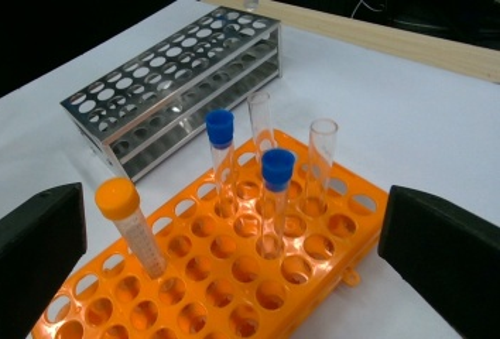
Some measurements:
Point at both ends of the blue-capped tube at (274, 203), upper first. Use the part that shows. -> (279, 148) and (268, 259)
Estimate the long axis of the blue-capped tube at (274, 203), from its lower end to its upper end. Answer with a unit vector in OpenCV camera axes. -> x=0.00, y=-0.66, z=-0.75
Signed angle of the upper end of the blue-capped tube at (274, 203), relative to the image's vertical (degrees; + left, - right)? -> -6
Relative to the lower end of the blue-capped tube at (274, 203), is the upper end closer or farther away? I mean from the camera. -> closer
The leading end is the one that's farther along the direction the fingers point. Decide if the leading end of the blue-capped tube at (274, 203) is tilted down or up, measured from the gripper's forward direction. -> down
